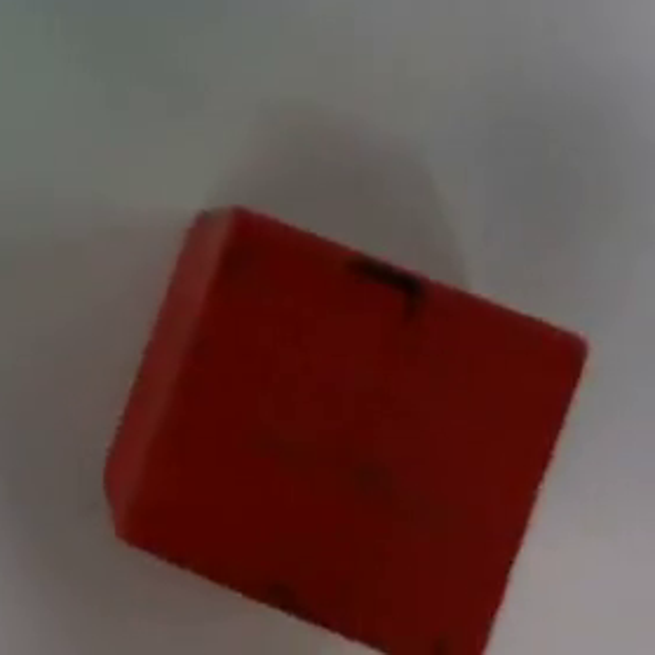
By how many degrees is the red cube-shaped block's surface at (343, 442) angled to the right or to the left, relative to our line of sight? To the right by 8°.
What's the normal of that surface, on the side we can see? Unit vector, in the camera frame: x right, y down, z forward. [0.14, 0.01, -0.99]
